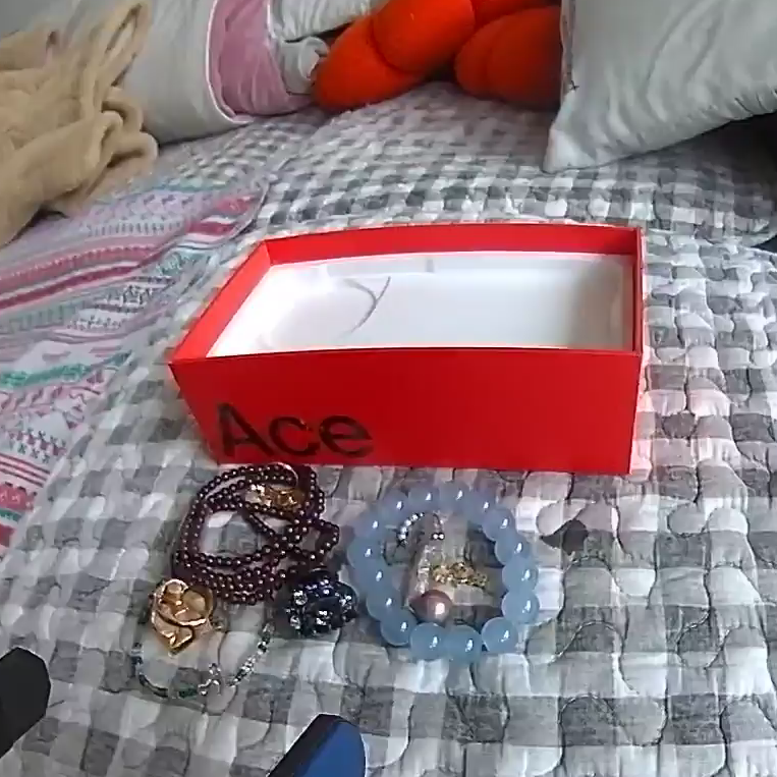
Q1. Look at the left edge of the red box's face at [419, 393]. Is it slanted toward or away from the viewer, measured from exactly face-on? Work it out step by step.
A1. Normal (right, down, forward): x=-0.27, y=0.66, z=-0.71
Result: Away

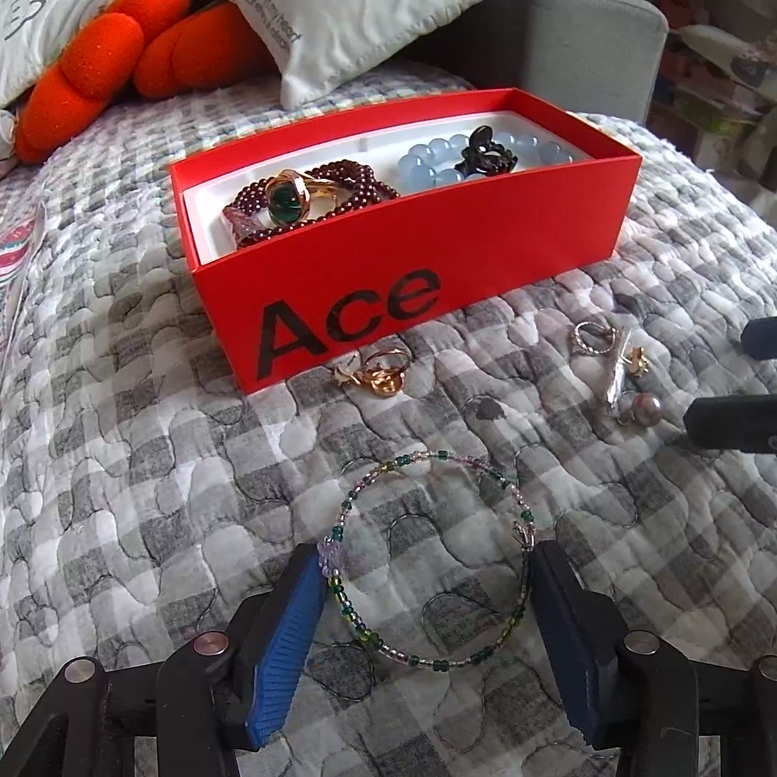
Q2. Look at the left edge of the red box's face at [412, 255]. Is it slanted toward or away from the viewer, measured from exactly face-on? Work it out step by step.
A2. Normal (right, down, forward): x=0.44, y=0.70, z=-0.56
Result: Toward

